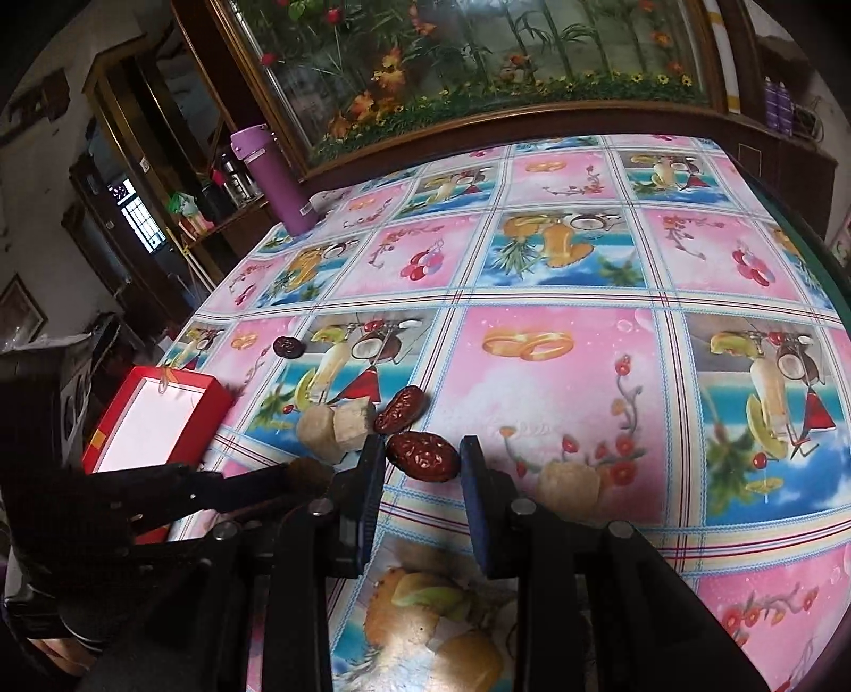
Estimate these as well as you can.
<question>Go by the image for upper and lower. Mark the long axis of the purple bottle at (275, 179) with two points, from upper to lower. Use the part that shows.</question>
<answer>(243, 127) and (307, 231)</answer>
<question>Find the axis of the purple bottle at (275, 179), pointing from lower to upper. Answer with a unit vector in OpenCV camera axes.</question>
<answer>[-0.35, -0.66, -0.66]</answer>
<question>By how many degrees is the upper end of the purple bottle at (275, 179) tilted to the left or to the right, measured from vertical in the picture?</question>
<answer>31 degrees to the left.</answer>
